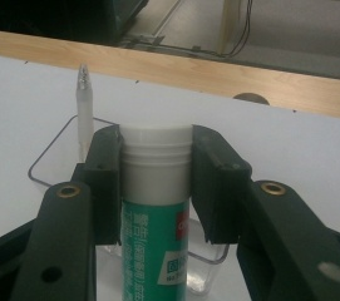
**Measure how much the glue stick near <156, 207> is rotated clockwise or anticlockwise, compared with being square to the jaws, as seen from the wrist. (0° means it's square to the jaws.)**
3° anticlockwise

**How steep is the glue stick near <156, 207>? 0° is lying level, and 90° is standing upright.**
46°

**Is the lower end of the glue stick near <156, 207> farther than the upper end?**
yes

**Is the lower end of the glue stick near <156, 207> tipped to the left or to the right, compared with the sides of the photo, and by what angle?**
2° to the right

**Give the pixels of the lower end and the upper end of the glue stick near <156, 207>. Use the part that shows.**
<159, 300> and <153, 124>

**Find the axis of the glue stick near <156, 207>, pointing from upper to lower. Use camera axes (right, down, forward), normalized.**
(0.03, 0.99, 0.12)

